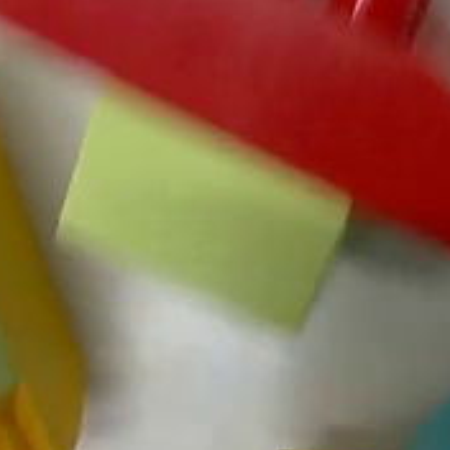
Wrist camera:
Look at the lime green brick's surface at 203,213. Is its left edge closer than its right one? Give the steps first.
Normal (right, down, forward): [-0.29, 0.28, -0.92]
Result: No.
